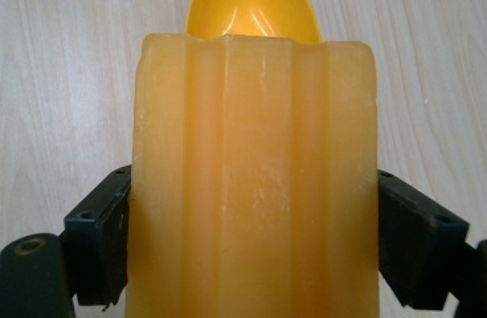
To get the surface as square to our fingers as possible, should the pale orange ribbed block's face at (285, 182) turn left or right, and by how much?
Turn it 6 deg left.

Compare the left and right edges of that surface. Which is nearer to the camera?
The left edge.

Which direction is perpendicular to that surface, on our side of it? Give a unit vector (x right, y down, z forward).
x=0.18, y=-0.05, z=-0.98

